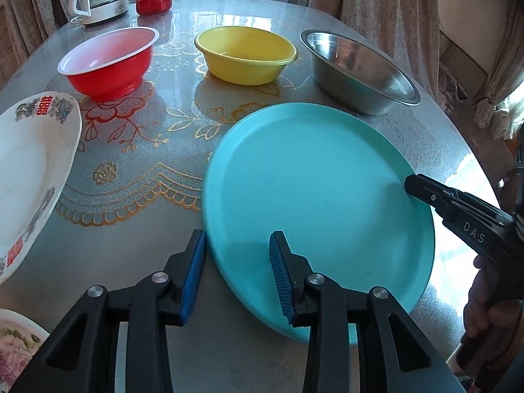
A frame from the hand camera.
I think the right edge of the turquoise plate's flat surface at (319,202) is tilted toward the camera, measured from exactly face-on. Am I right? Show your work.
Normal (right, down, forward): (0.21, -0.46, -0.86)
Result: no
